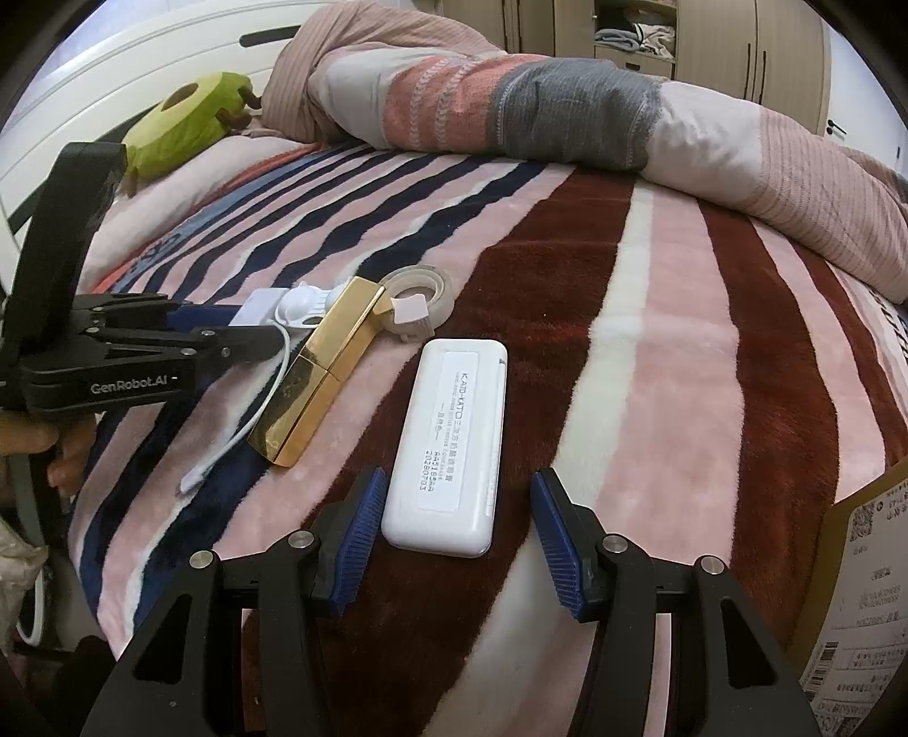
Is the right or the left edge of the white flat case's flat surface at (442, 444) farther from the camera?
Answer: Left
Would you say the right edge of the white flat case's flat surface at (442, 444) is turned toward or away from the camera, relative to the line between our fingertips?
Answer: Toward
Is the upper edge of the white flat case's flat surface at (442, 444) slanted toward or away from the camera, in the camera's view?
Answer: Away
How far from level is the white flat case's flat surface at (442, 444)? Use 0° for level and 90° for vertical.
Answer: 2°
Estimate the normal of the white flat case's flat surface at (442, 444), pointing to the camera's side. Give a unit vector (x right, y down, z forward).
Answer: [-0.14, -0.60, -0.78]
